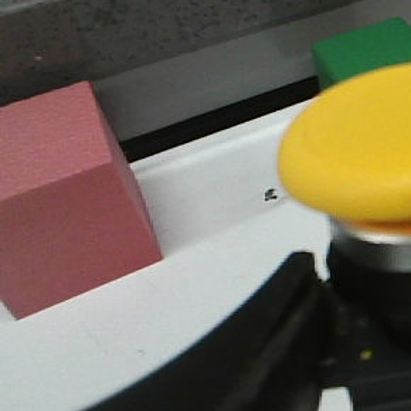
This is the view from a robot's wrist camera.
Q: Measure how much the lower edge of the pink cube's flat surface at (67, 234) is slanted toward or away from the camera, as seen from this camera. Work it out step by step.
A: Normal (right, down, forward): (0.26, 0.63, -0.73)
Result: 41 degrees away from the camera
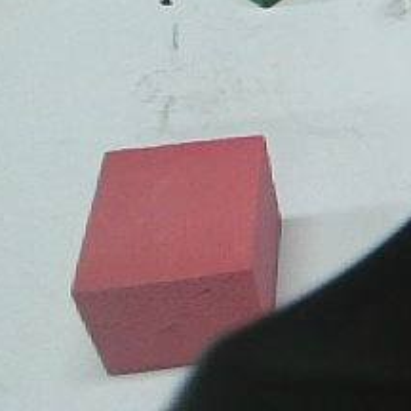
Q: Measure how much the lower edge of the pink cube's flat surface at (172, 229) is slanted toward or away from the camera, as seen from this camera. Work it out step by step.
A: Normal (right, down, forward): (-0.19, -0.58, -0.80)
Result: 35 degrees toward the camera
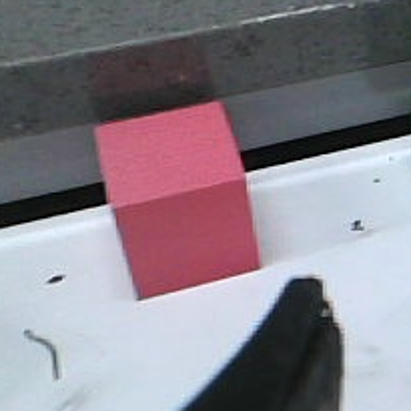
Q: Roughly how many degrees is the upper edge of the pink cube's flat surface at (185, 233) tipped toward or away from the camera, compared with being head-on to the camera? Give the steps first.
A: Normal (right, down, forward): (0.17, 0.67, -0.72)
Result: 44 degrees toward the camera
